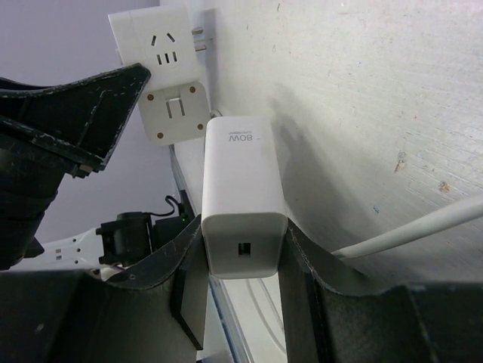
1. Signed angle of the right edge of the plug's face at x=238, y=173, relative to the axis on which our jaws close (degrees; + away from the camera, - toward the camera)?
2
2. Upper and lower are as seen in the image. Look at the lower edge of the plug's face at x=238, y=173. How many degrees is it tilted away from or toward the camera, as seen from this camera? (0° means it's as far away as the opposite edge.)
40° toward the camera
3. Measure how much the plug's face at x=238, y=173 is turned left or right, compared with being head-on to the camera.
0°
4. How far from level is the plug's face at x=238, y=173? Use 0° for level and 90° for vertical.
82°
